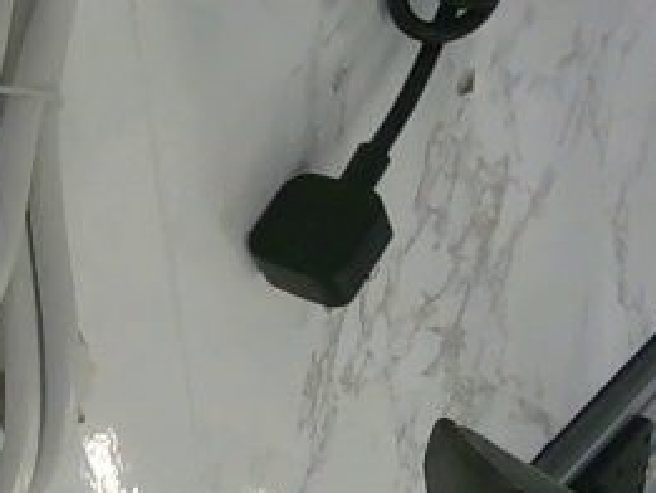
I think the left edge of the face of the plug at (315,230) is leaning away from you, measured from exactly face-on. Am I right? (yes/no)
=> yes
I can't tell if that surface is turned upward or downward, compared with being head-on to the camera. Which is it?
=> upward
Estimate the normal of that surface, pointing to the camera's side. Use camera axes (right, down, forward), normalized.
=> (-0.24, -0.58, -0.78)
